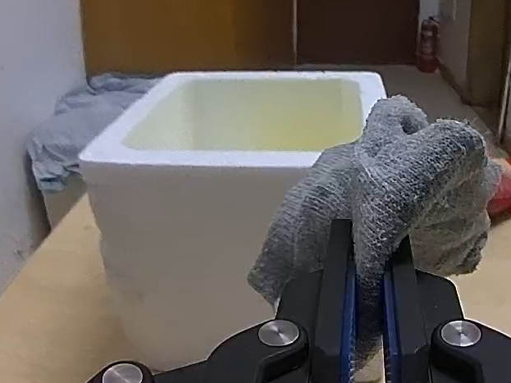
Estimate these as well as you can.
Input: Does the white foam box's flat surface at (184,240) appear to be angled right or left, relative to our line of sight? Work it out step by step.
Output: Normal (right, down, forward): (-0.16, 0.47, -0.87)
Result: left
